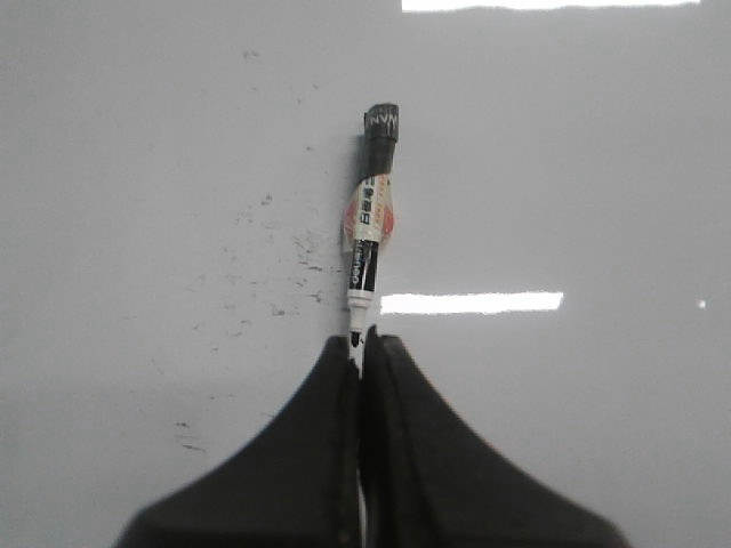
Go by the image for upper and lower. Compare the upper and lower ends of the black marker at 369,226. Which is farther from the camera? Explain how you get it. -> Ends: lower 353,346; upper 384,103
Axis, upper to lower (right, down, forward): [-0.13, 0.99, -0.10]
Result: the upper end
